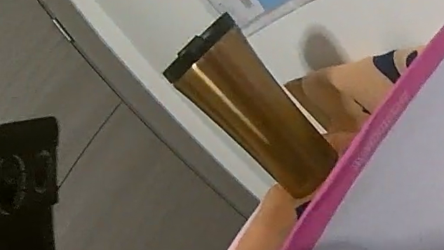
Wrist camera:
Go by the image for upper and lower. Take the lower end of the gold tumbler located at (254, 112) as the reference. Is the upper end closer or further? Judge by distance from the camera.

Closer.

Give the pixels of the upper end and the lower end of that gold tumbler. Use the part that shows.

(189, 41) and (322, 182)

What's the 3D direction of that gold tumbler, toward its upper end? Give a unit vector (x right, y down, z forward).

x=-0.71, y=-0.66, z=-0.24

